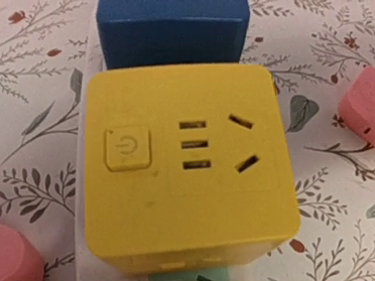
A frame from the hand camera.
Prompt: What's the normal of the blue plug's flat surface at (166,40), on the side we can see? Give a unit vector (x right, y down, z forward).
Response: [0.05, 0.86, -0.50]

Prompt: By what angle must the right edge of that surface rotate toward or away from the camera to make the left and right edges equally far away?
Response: 0 deg

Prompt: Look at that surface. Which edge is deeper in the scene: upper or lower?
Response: the lower edge

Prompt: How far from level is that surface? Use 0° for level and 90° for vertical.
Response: 89 deg

